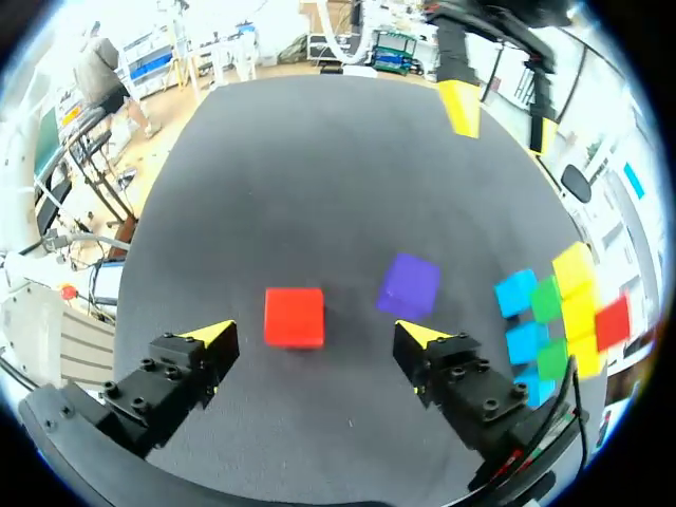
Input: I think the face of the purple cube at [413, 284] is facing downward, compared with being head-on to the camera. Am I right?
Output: No
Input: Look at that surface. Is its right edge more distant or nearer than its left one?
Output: More distant
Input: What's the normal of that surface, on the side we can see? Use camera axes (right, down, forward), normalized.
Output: x=0.08, y=-0.46, z=-0.88
